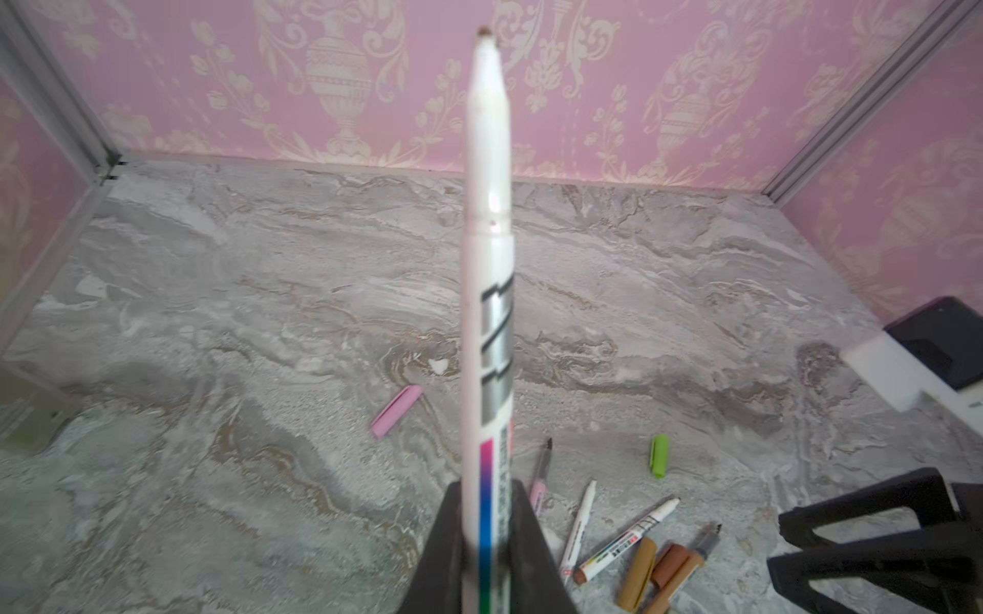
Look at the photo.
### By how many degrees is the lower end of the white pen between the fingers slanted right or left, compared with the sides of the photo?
0 deg

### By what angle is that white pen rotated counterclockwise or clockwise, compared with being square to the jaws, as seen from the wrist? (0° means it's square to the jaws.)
0 deg

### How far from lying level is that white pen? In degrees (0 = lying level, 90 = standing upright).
45 deg

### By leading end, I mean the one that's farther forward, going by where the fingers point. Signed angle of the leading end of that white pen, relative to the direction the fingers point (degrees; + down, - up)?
-73

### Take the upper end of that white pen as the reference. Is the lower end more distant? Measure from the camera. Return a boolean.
true

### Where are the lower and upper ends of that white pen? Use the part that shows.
x=485, y=613 and x=488, y=27

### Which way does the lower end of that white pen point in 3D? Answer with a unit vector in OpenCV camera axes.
x=-0.01, y=0.98, z=0.18

